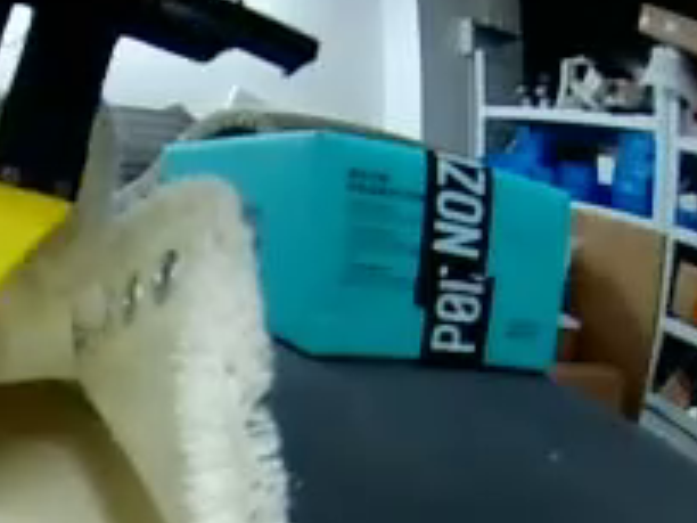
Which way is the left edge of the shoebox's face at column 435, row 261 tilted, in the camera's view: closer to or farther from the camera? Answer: closer
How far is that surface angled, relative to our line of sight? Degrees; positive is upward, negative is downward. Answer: -11
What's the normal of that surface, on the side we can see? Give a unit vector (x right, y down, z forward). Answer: x=0.49, y=0.14, z=-0.86
